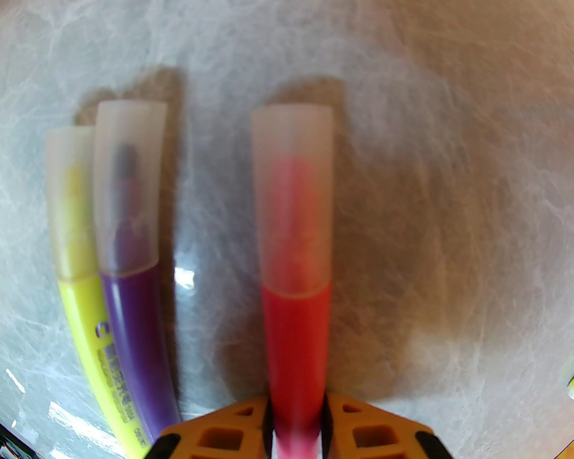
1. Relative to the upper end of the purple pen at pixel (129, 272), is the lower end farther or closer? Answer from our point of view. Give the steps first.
Ends: lower (168, 439); upper (129, 100)
Axis, upper to lower (right, down, forward): (-0.07, 0.97, 0.23)
Result: farther
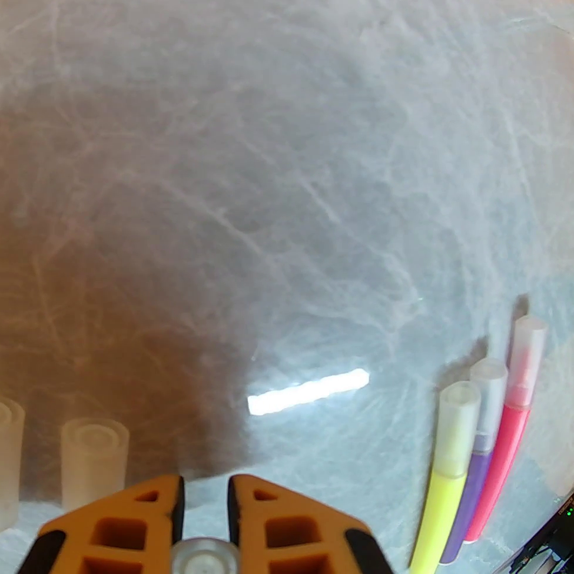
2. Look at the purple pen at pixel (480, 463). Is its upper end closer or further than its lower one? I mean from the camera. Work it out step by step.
Ends: upper (498, 358); lower (446, 564)
Axis, lower to upper (right, down, forward): (-0.19, -0.94, -0.30)
Result: closer
